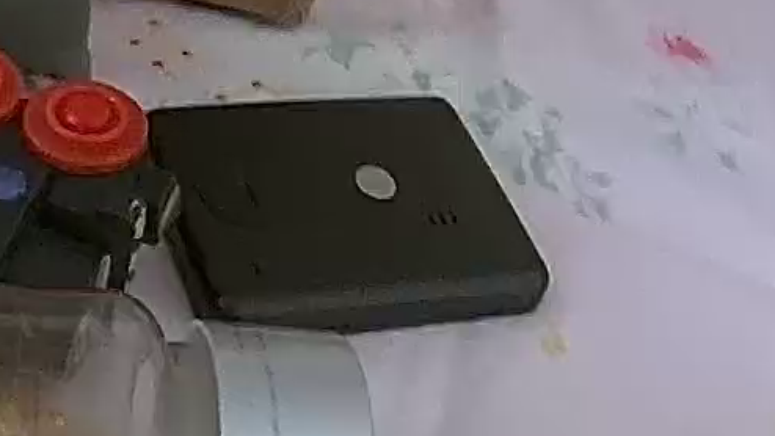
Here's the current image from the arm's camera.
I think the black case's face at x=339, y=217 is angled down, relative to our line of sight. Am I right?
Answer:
No
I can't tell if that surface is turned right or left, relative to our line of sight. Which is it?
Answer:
Right
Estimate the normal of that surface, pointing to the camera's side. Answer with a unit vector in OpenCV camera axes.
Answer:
x=0.31, y=-0.68, z=-0.66
